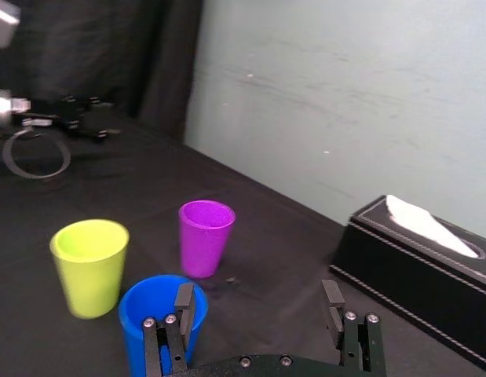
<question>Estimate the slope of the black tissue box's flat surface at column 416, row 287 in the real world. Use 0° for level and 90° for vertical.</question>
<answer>89 degrees</answer>
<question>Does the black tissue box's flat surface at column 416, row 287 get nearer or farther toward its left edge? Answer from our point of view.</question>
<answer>Farther</answer>
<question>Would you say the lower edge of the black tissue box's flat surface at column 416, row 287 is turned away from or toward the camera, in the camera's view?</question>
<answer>Away</answer>
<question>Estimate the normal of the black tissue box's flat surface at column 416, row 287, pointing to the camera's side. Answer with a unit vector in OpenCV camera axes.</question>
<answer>x=-0.67, y=0.21, z=-0.71</answer>
